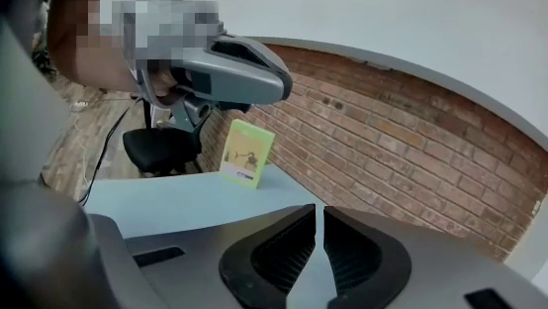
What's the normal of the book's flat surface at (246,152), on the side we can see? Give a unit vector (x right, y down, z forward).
x=-0.11, y=0.37, z=-0.92
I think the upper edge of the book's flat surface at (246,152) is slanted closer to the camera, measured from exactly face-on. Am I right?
Yes.
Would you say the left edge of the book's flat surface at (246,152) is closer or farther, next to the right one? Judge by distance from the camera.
Farther.
